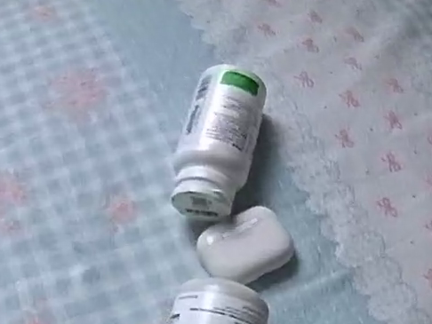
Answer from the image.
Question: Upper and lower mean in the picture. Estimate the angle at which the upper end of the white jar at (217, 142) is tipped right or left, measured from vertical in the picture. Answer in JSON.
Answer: {"direction": "right", "degrees": 13}

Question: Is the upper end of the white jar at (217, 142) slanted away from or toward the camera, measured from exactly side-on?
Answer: away

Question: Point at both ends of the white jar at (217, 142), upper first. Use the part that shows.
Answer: (235, 66) and (199, 219)

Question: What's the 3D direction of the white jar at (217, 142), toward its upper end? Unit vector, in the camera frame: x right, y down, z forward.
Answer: [0.20, -0.87, 0.45]

